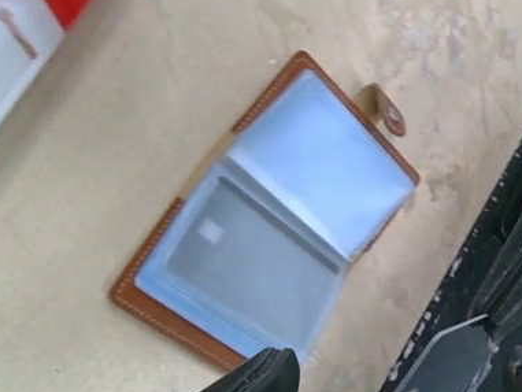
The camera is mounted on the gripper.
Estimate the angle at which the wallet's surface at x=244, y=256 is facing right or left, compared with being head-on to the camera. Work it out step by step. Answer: Normal (right, down, forward): [0.46, -0.13, -0.88]
Result: right by 26°
